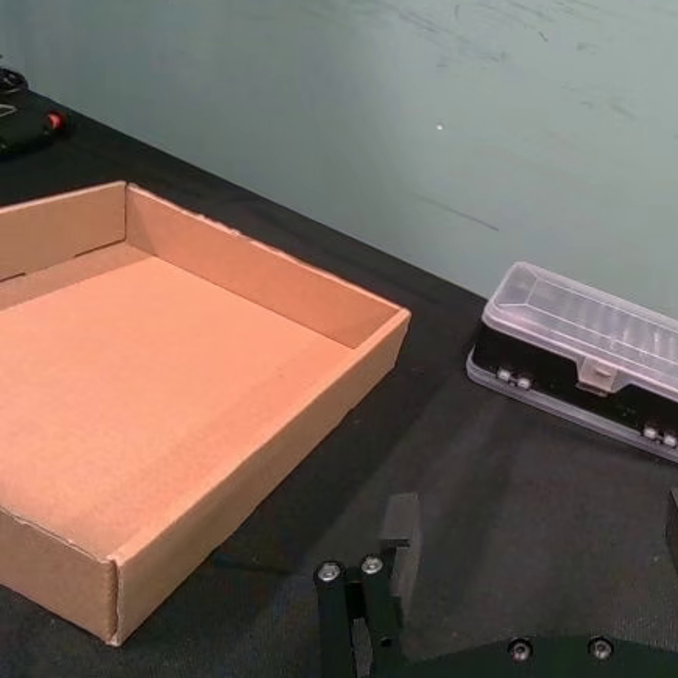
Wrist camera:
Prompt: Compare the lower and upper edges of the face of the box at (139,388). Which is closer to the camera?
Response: The lower edge.

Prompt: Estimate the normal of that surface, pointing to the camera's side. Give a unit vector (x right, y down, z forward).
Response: [0.18, -0.81, -0.56]

